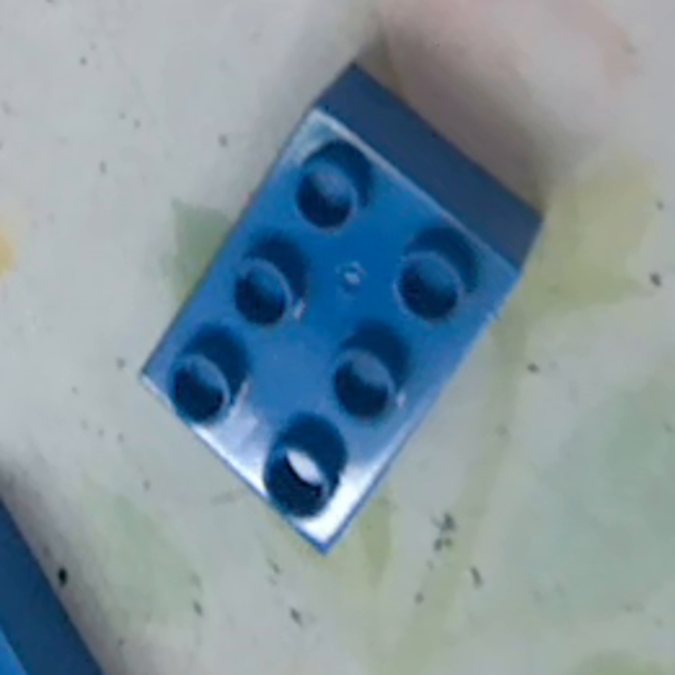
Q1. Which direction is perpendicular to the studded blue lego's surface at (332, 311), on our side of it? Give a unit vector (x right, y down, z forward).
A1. [-0.27, 0.37, -0.89]

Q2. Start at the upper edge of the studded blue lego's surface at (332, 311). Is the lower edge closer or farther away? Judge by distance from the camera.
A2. farther away

